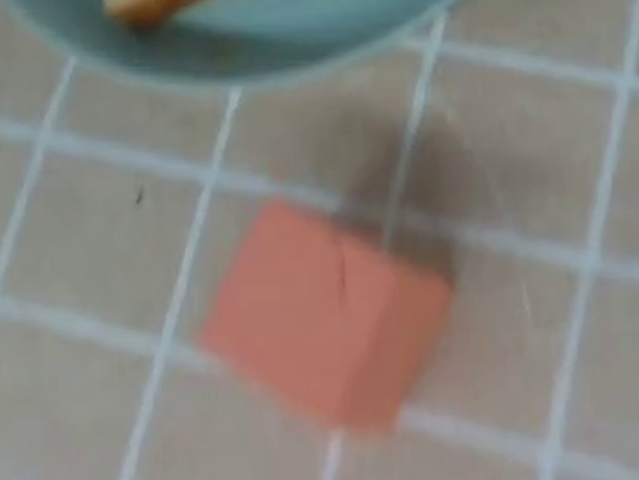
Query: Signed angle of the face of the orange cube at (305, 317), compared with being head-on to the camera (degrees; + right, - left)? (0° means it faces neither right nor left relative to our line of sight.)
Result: -24
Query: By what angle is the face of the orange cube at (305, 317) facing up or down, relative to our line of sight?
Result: 7 deg up
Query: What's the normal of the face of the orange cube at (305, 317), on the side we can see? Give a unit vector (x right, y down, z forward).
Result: [-0.40, -0.14, -0.90]
